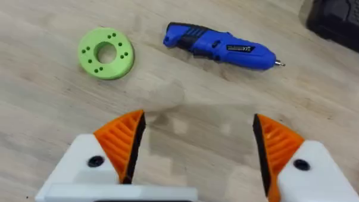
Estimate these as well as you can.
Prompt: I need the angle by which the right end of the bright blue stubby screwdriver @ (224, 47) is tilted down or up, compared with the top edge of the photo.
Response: down by 17°

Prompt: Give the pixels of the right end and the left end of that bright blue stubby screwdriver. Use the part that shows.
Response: (284, 66) and (166, 30)

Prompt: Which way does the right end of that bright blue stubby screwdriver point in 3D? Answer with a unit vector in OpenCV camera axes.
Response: (0.96, 0.27, 0.00)

